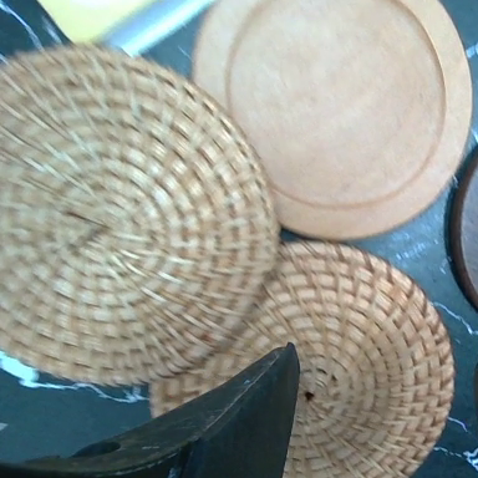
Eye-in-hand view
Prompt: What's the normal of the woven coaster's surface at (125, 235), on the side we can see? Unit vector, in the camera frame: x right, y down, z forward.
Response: [-0.12, 0.14, -0.98]

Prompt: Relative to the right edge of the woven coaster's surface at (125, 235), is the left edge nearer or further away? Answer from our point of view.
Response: Further away

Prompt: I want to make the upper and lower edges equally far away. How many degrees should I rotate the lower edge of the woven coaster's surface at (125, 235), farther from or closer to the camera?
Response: Turn it closer to the camera by 9°

